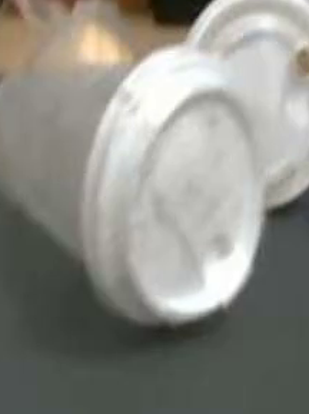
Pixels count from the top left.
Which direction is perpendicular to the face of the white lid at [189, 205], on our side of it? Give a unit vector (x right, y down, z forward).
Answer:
x=0.57, y=0.23, z=-0.79
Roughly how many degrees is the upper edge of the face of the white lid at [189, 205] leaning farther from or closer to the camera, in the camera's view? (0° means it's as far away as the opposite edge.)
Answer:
17 deg closer
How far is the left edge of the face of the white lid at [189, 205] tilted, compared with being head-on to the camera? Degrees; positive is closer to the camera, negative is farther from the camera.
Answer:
38
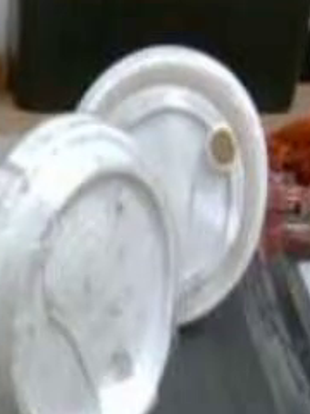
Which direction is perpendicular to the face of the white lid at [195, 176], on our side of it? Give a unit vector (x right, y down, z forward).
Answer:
x=0.21, y=0.03, z=-0.98
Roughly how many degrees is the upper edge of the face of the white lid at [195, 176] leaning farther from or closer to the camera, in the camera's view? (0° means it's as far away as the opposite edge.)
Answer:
1 deg closer
